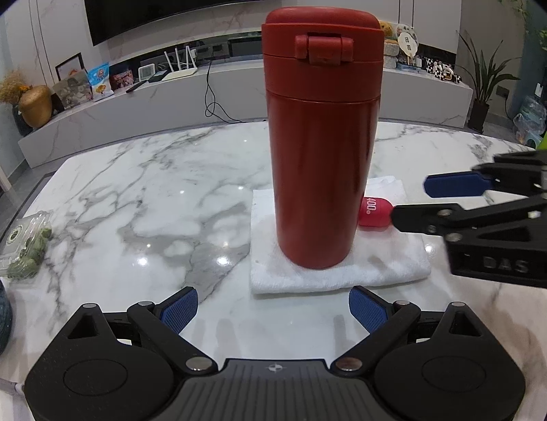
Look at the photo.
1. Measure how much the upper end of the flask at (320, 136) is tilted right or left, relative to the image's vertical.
2 deg right
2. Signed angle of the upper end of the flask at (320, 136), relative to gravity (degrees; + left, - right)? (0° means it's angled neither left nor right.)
1
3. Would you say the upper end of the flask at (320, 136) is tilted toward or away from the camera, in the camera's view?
toward
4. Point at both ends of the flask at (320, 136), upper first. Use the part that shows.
(320, 6) and (312, 269)
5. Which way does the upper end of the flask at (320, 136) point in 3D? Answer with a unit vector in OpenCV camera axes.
(-0.07, -0.72, -0.69)
